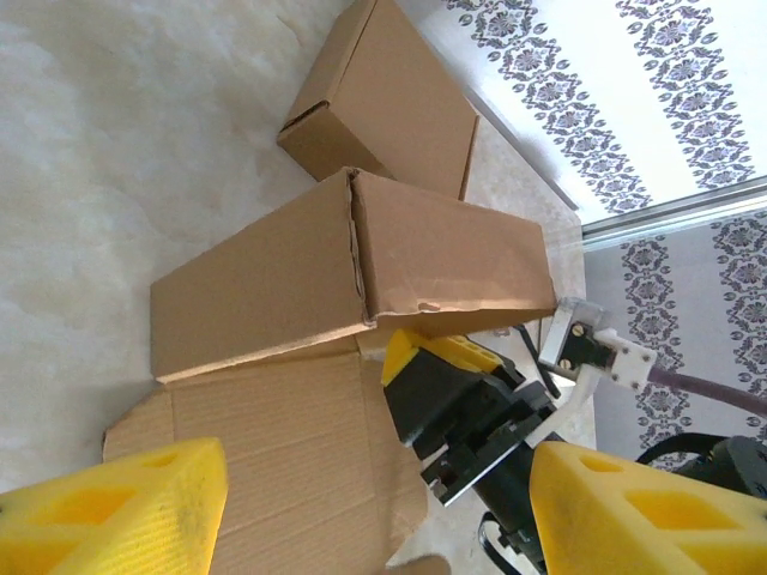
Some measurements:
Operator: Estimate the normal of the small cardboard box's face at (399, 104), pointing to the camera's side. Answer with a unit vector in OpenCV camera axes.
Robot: x=0.74, y=-0.18, z=-0.65
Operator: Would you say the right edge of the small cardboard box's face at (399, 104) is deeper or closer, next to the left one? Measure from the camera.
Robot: deeper
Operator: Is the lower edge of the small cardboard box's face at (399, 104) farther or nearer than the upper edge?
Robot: nearer
